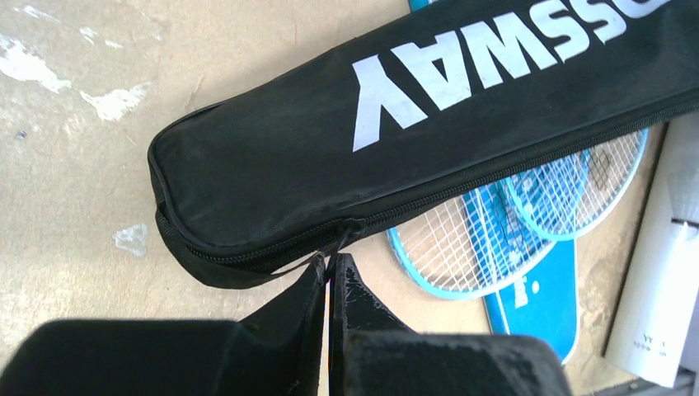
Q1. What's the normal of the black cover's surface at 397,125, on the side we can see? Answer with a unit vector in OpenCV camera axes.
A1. [0.06, -0.47, -0.88]

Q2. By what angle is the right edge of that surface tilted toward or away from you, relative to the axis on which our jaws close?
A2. away by 4°

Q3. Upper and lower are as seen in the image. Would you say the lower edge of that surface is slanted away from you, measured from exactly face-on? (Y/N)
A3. N

